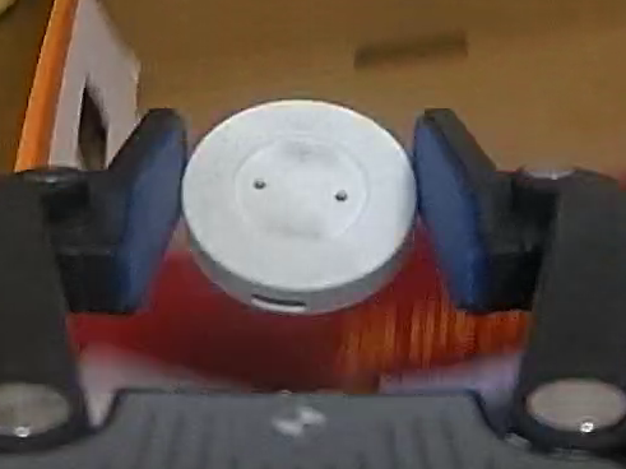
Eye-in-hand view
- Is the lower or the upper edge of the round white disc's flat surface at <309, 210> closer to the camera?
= The lower edge
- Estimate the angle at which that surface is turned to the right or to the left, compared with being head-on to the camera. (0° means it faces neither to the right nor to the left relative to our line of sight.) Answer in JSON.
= {"direction": "left", "degrees": 2}
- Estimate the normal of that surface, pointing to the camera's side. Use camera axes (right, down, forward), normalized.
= (-0.03, -0.44, -0.90)
